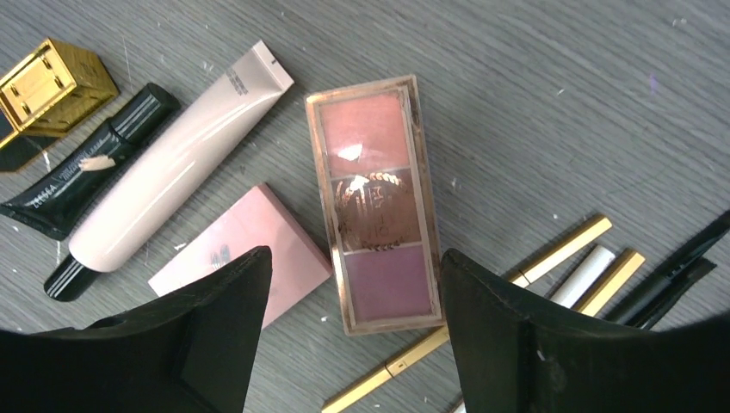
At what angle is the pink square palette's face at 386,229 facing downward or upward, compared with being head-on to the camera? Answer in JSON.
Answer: {"direction": "down", "degrees": 6}
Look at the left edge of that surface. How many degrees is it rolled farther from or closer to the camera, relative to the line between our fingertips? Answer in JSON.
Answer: {"direction": "farther", "degrees": 8}
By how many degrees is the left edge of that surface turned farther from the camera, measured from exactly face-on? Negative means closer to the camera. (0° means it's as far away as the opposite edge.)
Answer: 4
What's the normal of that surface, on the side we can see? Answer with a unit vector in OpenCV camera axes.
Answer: [-0.12, 0.05, -0.99]
